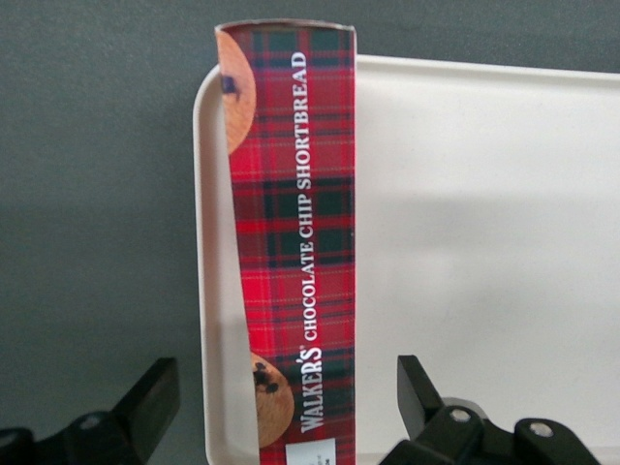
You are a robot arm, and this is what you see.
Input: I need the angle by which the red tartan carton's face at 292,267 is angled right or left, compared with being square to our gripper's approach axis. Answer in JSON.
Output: {"direction": "right", "degrees": 5}
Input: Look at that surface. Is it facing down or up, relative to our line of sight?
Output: Down.
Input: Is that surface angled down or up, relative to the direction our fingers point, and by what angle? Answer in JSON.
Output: {"direction": "down", "degrees": 7}
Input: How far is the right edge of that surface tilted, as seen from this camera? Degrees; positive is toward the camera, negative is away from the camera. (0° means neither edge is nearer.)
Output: -3
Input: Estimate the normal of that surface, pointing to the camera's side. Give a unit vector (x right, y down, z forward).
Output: x=0.09, y=0.26, z=-0.96
